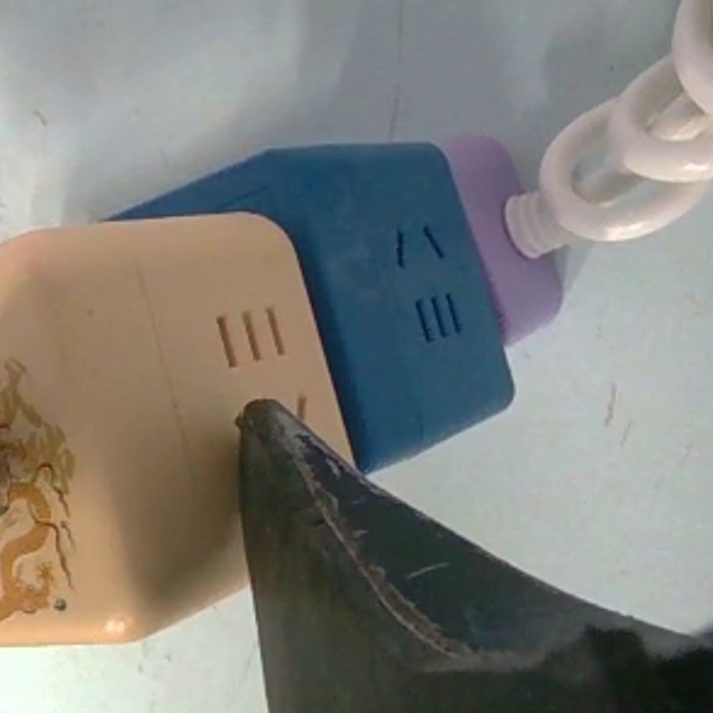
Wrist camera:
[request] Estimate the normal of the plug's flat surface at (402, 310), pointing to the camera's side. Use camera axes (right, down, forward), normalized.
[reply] x=0.80, y=-0.19, z=-0.57
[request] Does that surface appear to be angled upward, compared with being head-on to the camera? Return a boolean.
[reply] true
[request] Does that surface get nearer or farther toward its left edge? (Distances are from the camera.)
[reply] nearer
